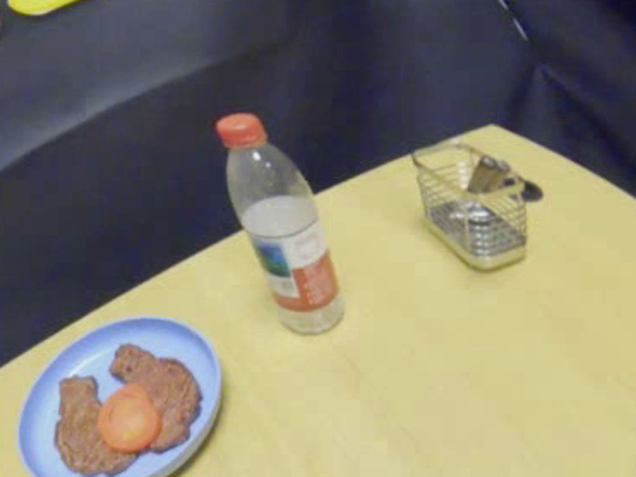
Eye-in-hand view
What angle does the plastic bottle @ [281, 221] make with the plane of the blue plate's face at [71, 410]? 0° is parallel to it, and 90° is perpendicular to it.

82 degrees

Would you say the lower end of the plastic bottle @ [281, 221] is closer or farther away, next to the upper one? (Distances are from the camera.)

farther away

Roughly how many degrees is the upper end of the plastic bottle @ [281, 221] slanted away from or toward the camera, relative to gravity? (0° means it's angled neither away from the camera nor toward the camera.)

away from the camera by 6 degrees

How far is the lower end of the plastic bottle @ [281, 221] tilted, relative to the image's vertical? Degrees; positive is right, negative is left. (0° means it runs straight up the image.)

21

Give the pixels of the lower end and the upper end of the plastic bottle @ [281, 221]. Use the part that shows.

[317, 333] and [232, 114]

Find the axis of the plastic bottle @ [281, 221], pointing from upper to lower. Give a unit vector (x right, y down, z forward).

(0.19, 0.85, 0.48)

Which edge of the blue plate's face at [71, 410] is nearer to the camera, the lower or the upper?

the lower edge

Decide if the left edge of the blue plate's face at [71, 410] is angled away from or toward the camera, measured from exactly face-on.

away from the camera

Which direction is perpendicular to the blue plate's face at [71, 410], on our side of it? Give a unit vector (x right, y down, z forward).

(-0.19, -0.78, -0.60)

